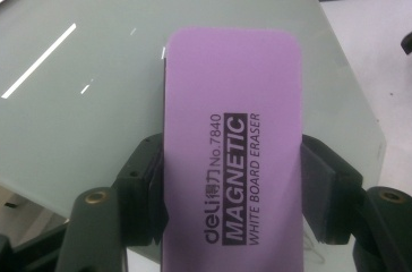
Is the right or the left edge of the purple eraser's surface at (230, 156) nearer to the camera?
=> The left edge.
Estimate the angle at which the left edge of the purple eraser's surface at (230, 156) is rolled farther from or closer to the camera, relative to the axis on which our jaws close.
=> Closer to the camera by 4 degrees.
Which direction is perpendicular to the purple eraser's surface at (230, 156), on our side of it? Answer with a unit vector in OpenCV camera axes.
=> (0.07, -0.08, -0.99)
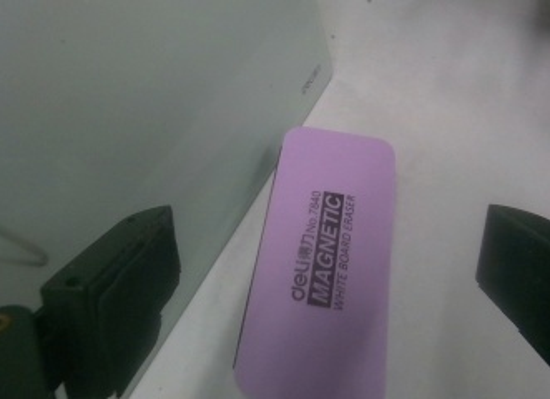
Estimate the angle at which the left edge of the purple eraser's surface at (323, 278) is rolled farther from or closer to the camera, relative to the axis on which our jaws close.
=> Closer to the camera by 3 degrees.
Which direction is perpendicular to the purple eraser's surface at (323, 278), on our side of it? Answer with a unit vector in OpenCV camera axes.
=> (0.01, -0.44, -0.90)
